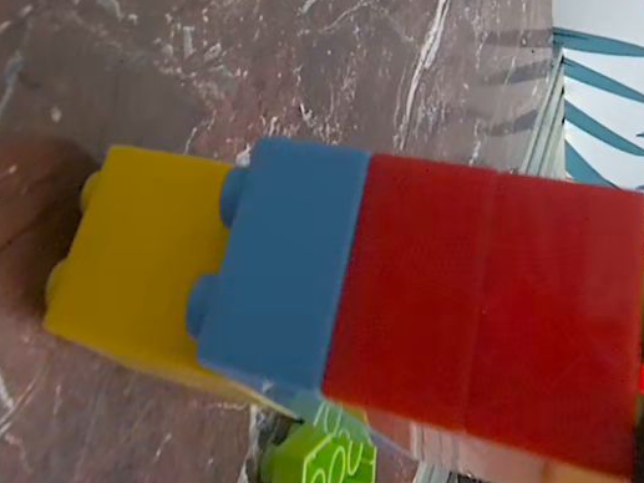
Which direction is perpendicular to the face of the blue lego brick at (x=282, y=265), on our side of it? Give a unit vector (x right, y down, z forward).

x=-0.29, y=-0.26, z=-0.92

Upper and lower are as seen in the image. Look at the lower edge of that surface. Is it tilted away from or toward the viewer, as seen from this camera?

Toward the viewer.

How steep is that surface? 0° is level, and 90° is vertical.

88°.

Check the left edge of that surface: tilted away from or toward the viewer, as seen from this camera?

Away from the viewer.

